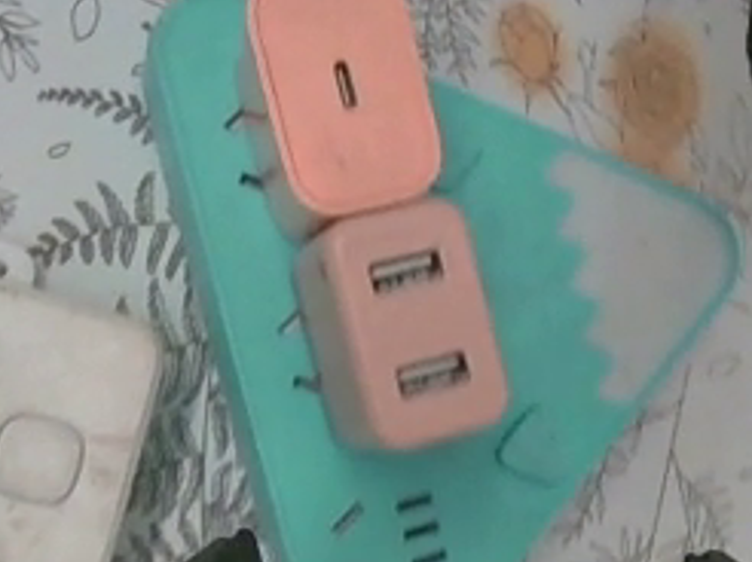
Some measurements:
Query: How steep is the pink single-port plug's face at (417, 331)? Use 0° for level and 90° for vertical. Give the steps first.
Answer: Normal (right, down, forward): x=0.20, y=-0.05, z=-0.98
Up: x=0.37, y=-0.13, z=-0.92
Result: 11 degrees.
